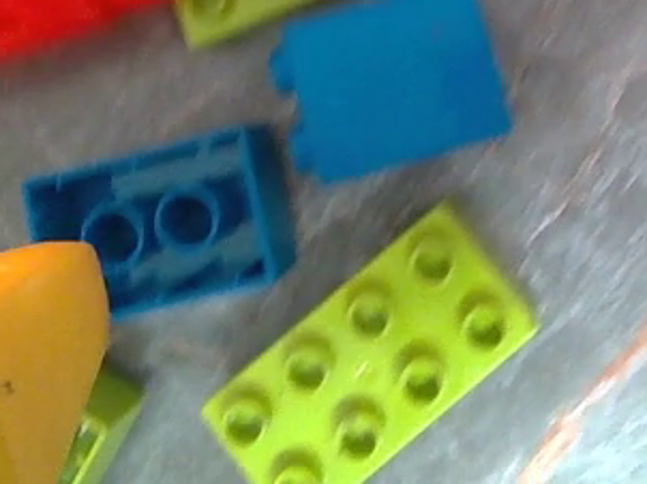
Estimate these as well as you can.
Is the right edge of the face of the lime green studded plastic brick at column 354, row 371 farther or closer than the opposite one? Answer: Closer
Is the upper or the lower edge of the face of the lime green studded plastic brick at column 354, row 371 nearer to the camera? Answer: The upper edge
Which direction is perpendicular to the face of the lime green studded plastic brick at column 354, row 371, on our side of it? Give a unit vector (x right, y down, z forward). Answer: (-0.21, 0.19, -0.96)
